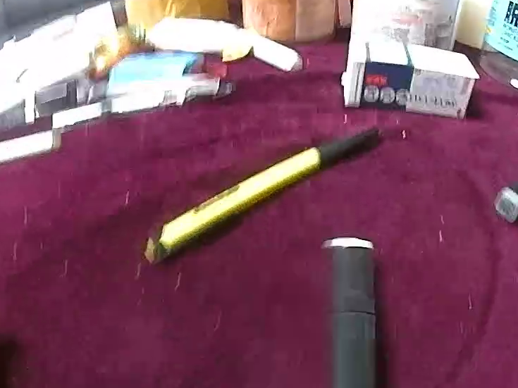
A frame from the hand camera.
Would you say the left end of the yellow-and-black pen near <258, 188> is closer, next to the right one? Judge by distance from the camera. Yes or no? yes
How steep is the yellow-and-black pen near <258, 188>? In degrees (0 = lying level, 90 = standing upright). 0 degrees
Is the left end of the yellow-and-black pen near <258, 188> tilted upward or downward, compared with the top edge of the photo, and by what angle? down by 28 degrees
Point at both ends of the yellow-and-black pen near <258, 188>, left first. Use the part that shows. <144, 255> and <378, 131>
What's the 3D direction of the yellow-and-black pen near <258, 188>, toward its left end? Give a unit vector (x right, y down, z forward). (-0.79, 0.43, -0.43)
